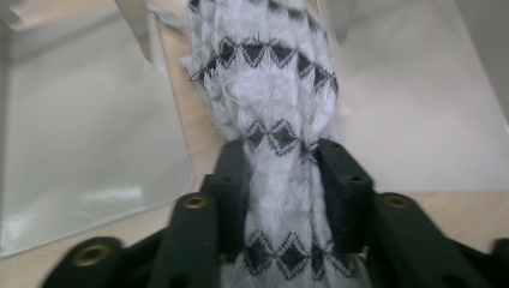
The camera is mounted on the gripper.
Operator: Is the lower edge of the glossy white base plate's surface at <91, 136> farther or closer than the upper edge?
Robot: Closer.
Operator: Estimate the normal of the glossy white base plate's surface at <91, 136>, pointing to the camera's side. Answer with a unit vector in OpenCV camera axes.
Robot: x=-0.01, y=-0.38, z=-0.92
